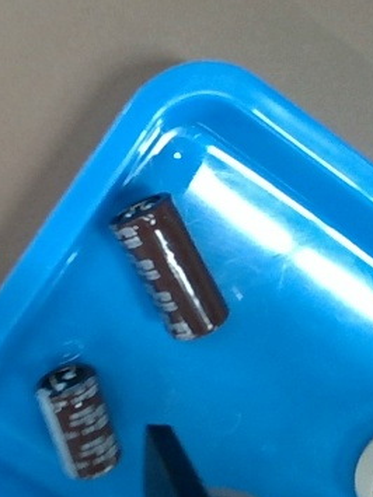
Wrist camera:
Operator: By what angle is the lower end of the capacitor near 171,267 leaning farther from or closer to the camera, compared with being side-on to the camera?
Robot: Farther by 16 degrees
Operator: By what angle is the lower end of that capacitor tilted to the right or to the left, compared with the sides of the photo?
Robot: Right by 29 degrees
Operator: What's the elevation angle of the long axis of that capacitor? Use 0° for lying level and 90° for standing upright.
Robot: 3 degrees
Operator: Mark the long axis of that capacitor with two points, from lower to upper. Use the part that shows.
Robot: 208,334 and 135,204
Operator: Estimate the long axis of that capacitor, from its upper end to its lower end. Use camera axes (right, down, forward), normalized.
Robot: [0.46, 0.85, 0.25]
